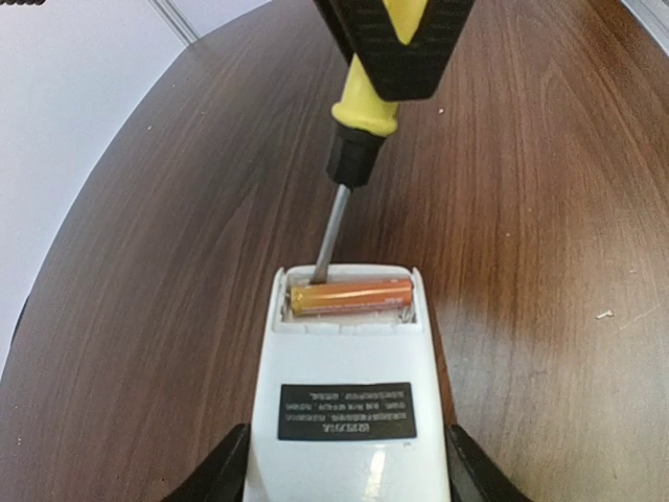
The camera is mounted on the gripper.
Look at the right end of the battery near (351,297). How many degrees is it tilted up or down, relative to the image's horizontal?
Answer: 4° up
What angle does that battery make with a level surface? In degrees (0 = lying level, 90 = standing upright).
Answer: 23°
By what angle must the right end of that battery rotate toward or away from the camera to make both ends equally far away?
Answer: Turn it 2° toward the camera
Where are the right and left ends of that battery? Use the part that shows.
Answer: (413,292) and (290,302)
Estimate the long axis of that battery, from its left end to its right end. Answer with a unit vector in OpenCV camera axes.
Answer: [1.00, -0.07, -0.01]
